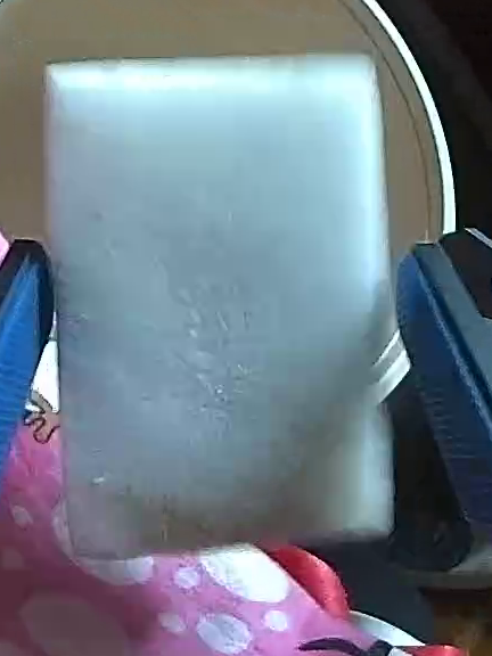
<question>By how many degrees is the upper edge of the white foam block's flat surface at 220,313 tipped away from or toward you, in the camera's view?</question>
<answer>6 deg toward me</answer>
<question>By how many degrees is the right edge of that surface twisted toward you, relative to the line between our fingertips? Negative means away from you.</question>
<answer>0</answer>
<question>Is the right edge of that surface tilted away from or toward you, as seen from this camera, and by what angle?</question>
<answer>0 deg</answer>
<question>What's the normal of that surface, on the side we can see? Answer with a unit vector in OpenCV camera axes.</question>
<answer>(0.04, 0.13, -0.99)</answer>
